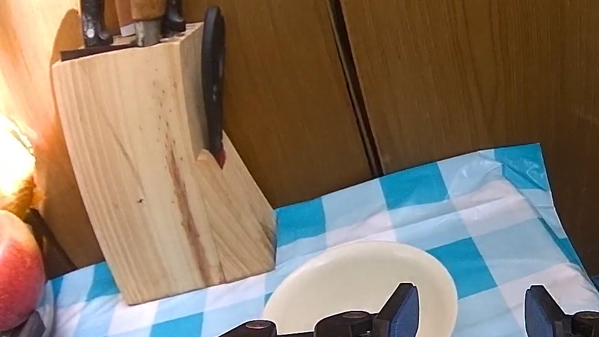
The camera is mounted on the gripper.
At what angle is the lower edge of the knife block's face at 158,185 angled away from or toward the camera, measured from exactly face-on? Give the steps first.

Normal (right, down, forward): x=-0.02, y=0.47, z=-0.88
Result: away from the camera by 32°

